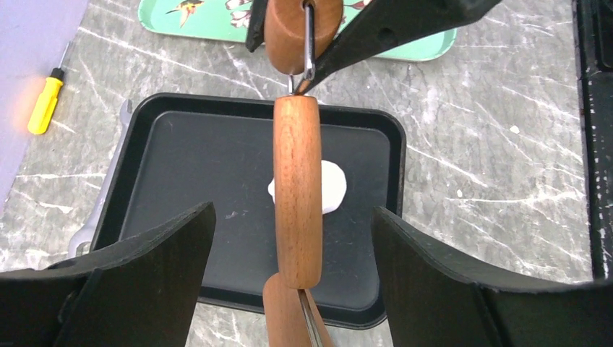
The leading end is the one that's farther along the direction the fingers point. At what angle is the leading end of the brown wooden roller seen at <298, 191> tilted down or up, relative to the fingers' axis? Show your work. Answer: Ends: upper <295, 96>; lower <300, 289>
Axis, lower to upper (right, down, forward): (-0.02, -1.00, -0.10)
Fingers: (0.01, -0.77, 0.64)
Result: 45° up.
